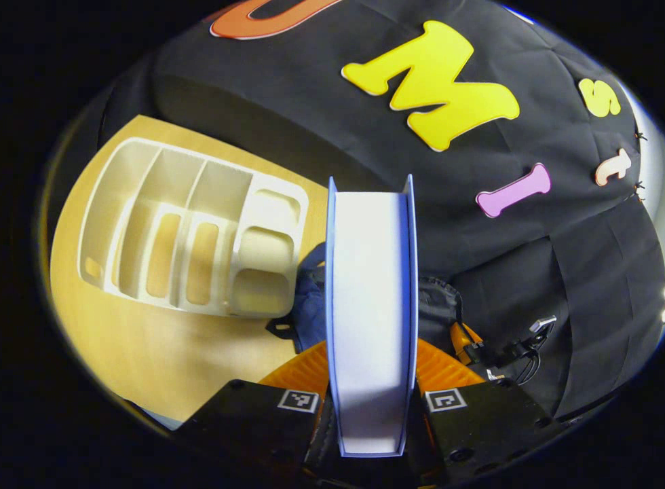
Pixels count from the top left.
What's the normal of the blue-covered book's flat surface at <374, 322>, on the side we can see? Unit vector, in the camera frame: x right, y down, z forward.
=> x=-0.13, y=-0.19, z=-0.97
